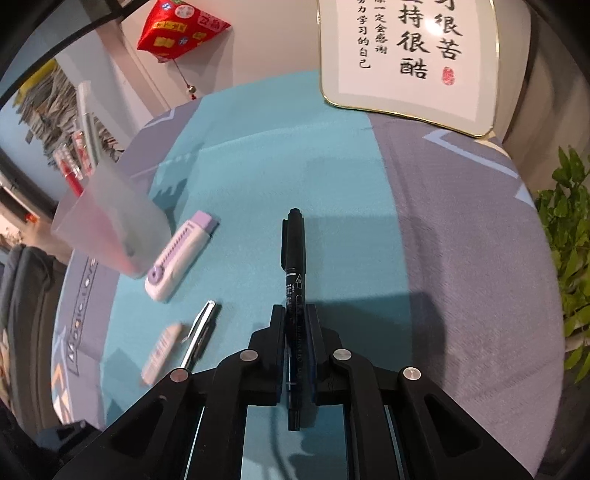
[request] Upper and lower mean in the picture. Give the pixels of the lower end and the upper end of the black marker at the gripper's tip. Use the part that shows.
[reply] x=295, y=430 and x=293, y=208
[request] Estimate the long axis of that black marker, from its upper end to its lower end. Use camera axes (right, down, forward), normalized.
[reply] (0.01, 0.88, -0.47)
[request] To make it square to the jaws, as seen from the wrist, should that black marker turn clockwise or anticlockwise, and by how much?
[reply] 0 degrees
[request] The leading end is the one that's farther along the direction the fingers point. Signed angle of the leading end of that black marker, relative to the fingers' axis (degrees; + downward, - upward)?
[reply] -50
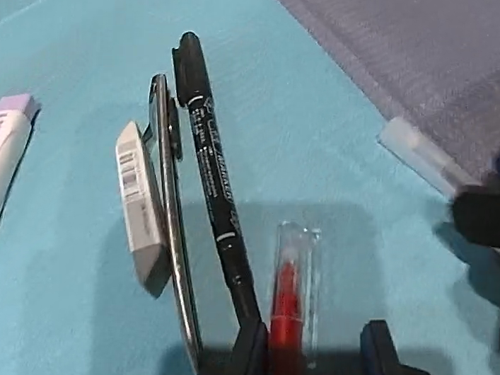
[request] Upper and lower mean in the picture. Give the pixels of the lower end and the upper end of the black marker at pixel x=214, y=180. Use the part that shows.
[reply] x=252, y=326 and x=184, y=33
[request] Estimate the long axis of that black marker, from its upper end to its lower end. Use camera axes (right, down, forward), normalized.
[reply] (0.24, 0.82, -0.52)
